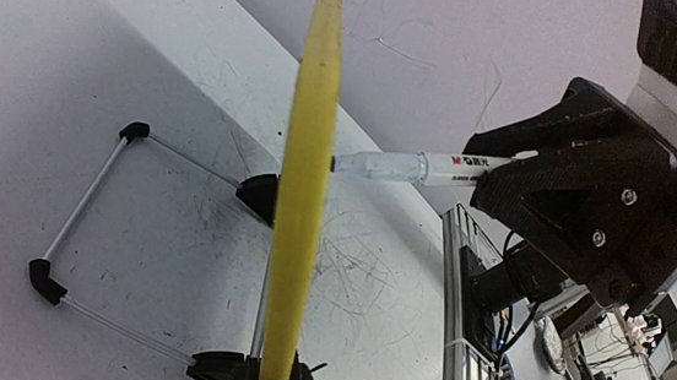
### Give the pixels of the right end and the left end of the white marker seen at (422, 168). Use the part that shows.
(512, 171) and (331, 164)

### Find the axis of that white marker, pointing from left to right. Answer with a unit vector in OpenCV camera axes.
(0.97, 0.03, 0.24)

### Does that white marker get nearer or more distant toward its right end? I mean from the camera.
more distant

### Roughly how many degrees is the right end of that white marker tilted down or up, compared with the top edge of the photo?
down by 2°

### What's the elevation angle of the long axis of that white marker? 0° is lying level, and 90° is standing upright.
35°

